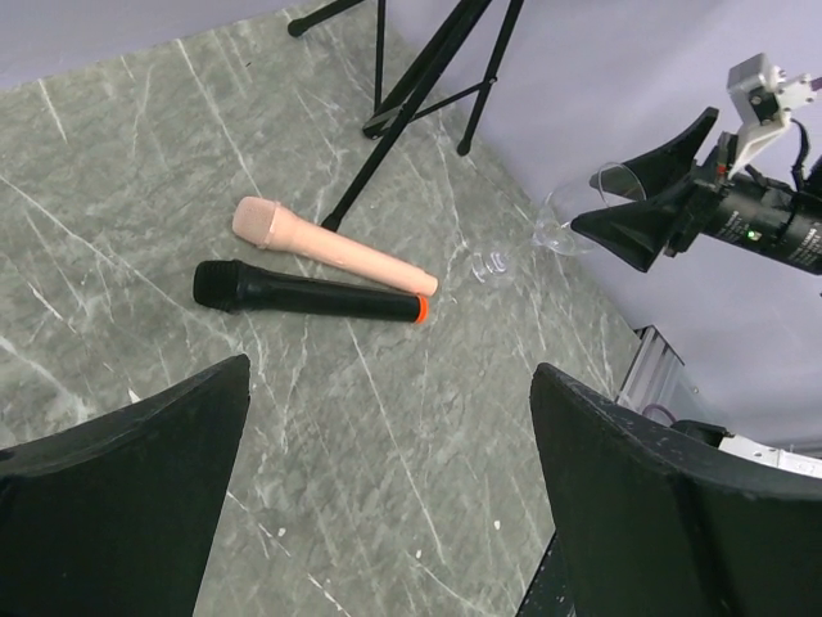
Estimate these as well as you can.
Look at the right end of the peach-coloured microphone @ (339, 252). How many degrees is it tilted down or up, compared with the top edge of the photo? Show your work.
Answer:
Ends: right (437, 287); left (235, 213)
Result: down by 20°
